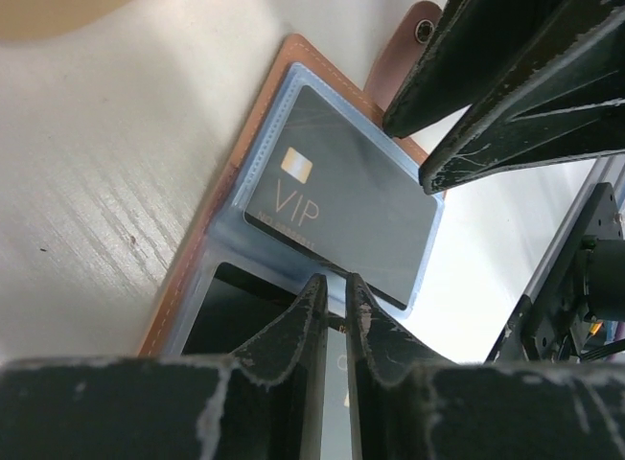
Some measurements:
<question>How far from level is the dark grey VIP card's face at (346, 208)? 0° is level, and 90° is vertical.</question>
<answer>2 deg</answer>
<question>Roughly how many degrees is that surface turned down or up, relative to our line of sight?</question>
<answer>Up by 6 deg</answer>
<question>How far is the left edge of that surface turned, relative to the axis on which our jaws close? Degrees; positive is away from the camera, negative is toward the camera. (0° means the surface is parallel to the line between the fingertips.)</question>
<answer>-40</answer>
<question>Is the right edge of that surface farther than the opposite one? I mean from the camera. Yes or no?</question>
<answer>Yes</answer>
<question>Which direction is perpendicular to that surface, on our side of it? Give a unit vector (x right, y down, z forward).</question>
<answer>(0.58, -0.03, -0.81)</answer>
